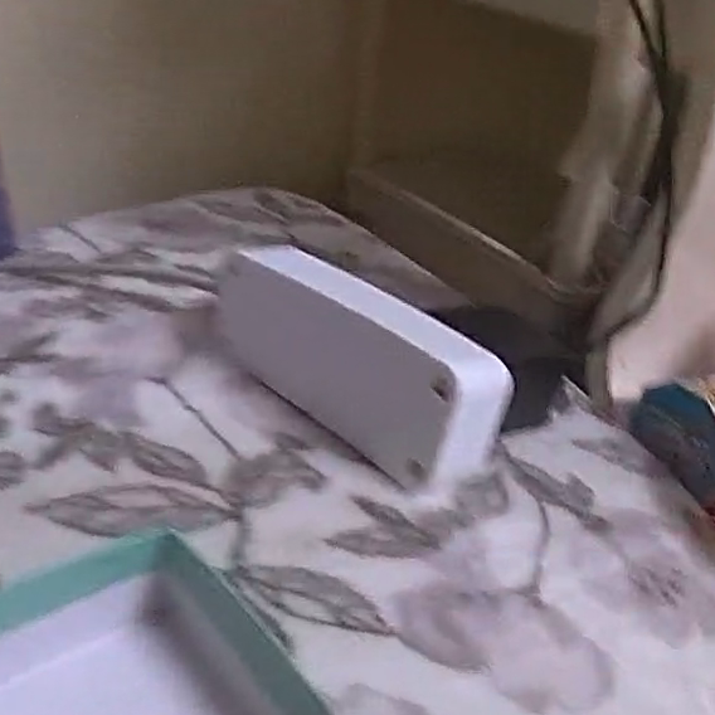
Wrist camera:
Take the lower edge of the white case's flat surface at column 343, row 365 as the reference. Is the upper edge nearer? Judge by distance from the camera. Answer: yes
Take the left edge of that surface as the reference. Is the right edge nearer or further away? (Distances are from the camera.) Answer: nearer
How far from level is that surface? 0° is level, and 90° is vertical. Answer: 82°
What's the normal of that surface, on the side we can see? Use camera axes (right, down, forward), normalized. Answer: [-0.68, 0.13, -0.73]
